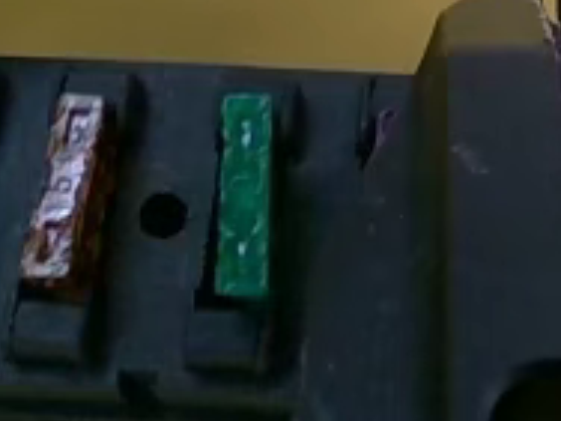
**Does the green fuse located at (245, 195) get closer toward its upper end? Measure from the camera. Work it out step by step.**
Ends: upper (250, 94); lower (239, 300)
Axis, lower to upper (right, down, forward): x=0.02, y=-0.94, z=0.34
Result: No

